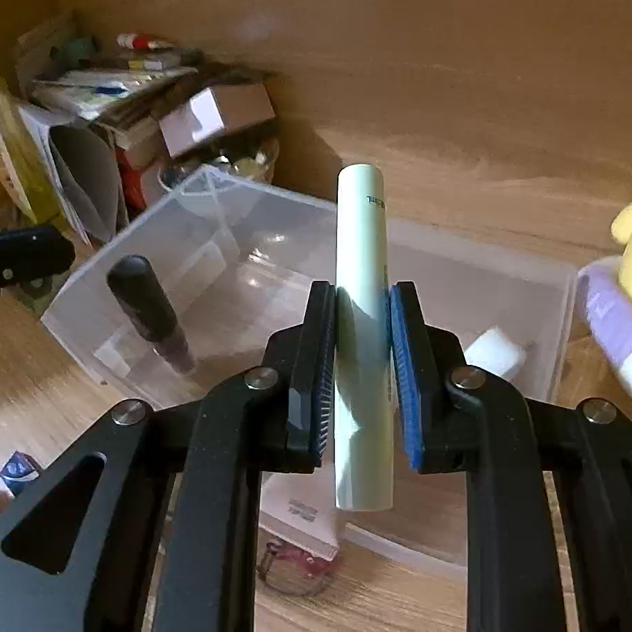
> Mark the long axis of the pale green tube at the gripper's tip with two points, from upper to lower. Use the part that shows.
362,164 and 363,512
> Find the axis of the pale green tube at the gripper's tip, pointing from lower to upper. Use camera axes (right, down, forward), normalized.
(0.04, -0.96, 0.27)
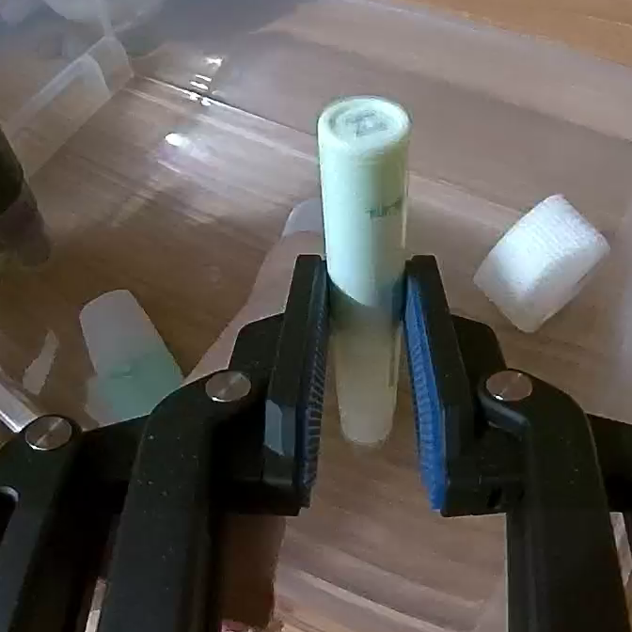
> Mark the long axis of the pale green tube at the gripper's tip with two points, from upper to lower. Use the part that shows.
365,97 and 366,445
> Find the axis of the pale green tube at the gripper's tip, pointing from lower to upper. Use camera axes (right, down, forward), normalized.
(-0.06, -0.65, -0.76)
